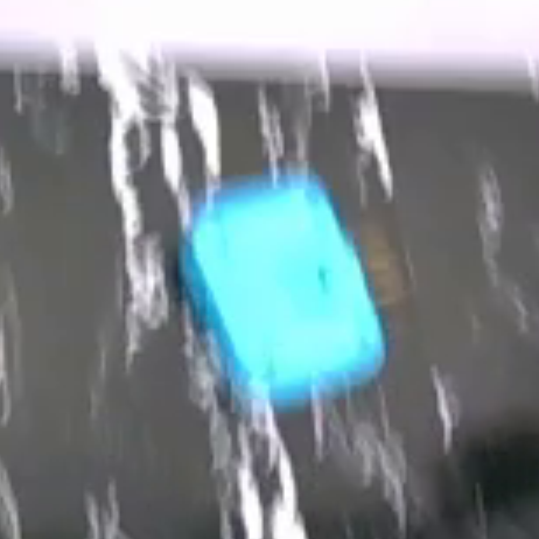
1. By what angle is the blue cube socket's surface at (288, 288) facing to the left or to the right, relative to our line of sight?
Right by 21 degrees
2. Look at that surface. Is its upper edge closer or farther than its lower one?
Farther
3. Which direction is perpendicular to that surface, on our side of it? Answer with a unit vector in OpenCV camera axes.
(0.32, -0.37, -0.87)
